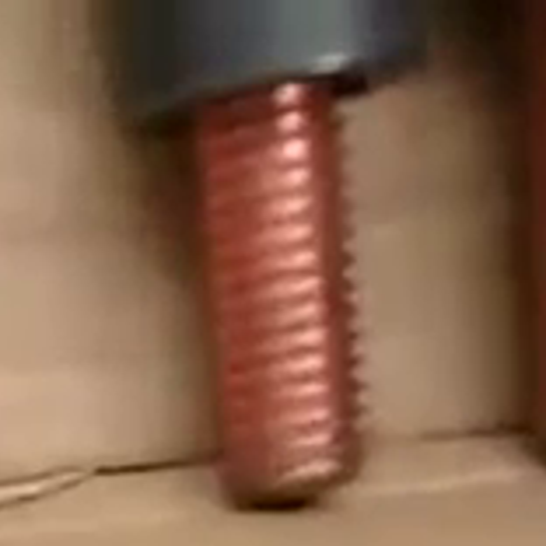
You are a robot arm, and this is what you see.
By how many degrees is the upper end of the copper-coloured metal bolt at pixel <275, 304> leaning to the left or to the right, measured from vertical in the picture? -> left by 5 degrees
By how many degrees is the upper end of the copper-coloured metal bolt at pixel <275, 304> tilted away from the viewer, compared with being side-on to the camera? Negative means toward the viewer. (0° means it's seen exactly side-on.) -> -2
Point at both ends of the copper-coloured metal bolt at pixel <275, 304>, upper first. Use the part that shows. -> <257, 89> and <292, 504>
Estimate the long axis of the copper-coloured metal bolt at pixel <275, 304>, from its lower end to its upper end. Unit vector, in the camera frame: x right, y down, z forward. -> (-0.13, -0.99, -0.01)
